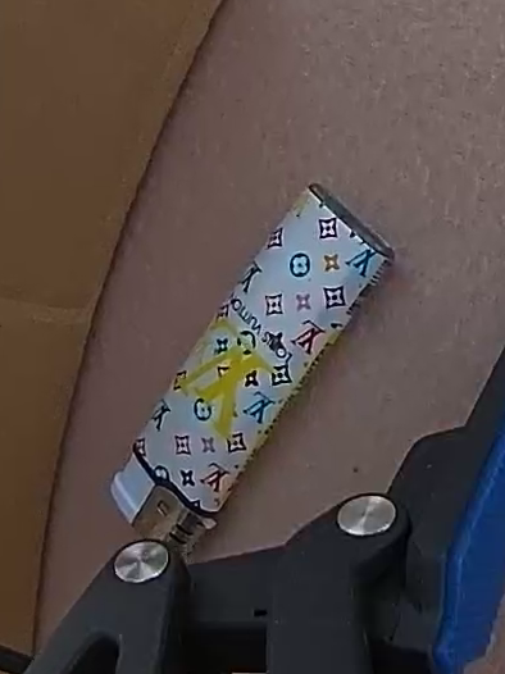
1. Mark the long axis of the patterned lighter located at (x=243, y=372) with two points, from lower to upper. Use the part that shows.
(x=144, y=535) and (x=353, y=213)
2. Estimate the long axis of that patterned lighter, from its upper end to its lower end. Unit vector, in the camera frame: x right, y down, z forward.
[-0.55, 0.77, 0.31]
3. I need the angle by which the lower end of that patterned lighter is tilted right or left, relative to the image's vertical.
33° left
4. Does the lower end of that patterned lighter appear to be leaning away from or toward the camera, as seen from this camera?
Away from the camera
